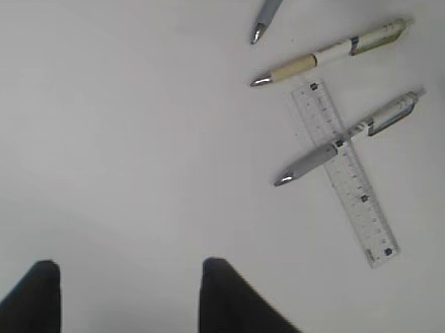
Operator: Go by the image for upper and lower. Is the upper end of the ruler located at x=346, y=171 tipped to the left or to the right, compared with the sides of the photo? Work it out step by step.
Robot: Ends: upper x=308, y=83; lower x=386, y=264
Result: left
